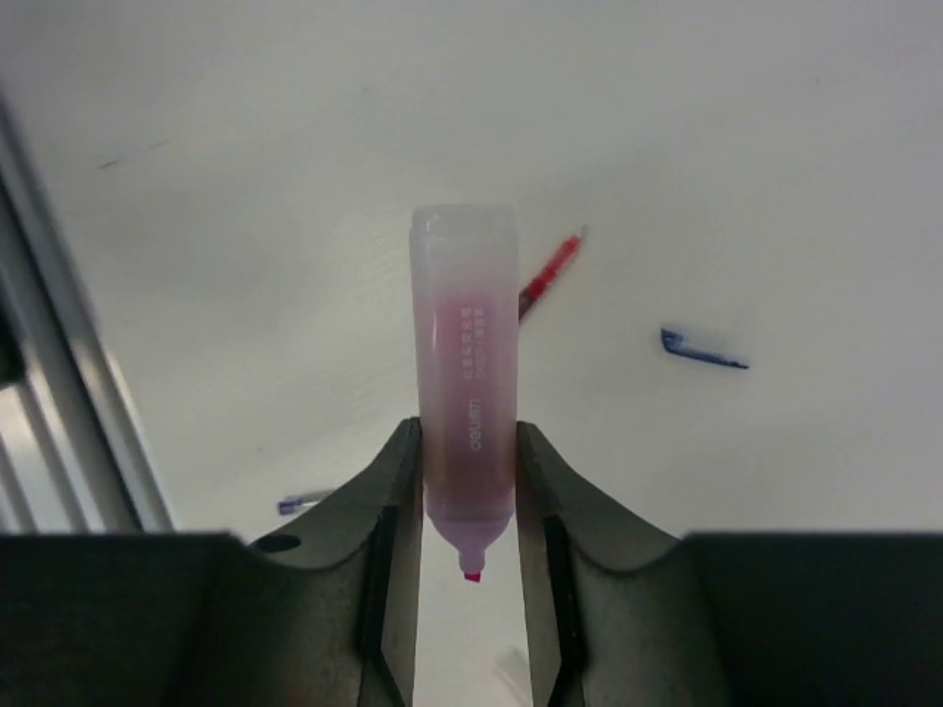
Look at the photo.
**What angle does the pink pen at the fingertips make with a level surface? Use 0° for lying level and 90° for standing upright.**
16°

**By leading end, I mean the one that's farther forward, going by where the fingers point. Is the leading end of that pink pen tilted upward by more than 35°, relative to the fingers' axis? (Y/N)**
Y

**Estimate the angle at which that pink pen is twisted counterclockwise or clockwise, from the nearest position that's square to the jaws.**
CW by 1°

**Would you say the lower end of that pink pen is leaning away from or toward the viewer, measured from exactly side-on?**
Away

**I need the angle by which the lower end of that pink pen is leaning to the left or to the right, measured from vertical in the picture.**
0°

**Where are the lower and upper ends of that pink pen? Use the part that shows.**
467,581 and 469,205

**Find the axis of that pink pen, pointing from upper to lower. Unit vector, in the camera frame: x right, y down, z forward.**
x=-0.01, y=0.96, z=0.27

